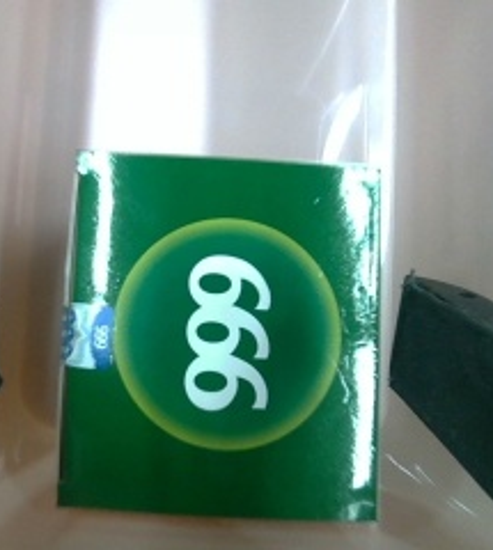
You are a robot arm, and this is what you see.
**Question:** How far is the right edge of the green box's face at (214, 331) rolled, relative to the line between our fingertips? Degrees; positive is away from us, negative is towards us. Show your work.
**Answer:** Normal (right, down, forward): [0.18, -0.10, -0.98]
Line between the fingertips: [0.98, 0.00, 0.20]
Result: -1

